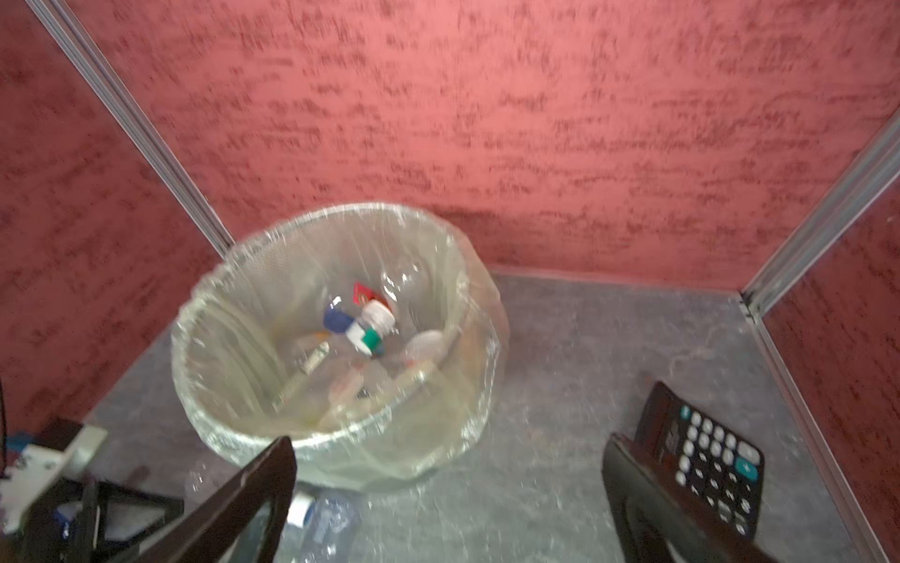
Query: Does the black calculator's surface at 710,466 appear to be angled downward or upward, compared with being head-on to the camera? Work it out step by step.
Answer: Normal (right, down, forward): x=0.02, y=-0.61, z=-0.79
Result: Up.
